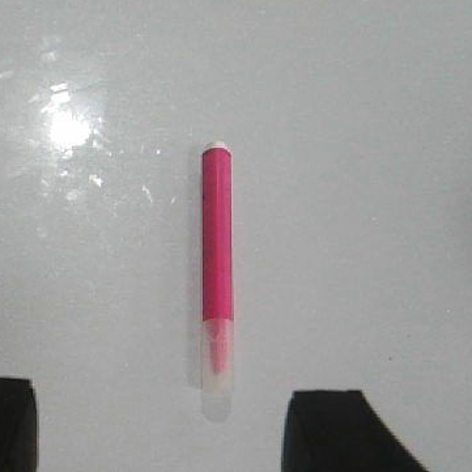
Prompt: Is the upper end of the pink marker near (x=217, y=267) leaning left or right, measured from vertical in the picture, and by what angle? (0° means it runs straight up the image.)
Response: 0°

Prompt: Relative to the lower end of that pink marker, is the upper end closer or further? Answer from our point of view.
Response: Further

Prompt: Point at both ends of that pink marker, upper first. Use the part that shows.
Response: (x=216, y=141) and (x=217, y=391)

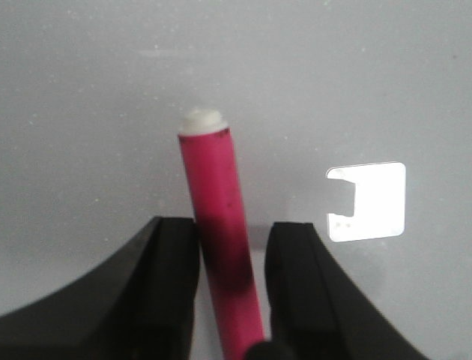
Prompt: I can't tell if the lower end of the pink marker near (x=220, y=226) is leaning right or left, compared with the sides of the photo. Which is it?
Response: Right

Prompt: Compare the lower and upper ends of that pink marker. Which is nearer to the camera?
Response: The upper end

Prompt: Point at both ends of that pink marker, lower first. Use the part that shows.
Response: (x=245, y=359) and (x=199, y=109)

